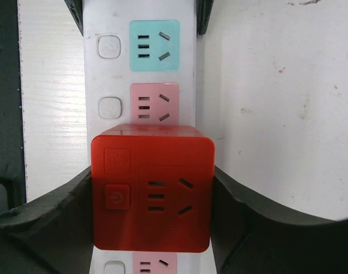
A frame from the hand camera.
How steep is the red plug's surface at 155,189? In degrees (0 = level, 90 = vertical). 1°
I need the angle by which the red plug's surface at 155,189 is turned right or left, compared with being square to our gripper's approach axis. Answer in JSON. {"direction": "left", "degrees": 2}
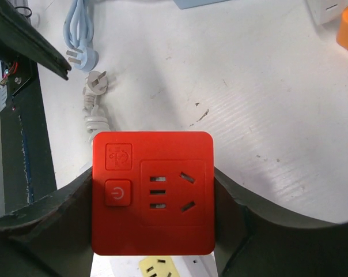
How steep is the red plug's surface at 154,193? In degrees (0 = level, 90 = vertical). 32°
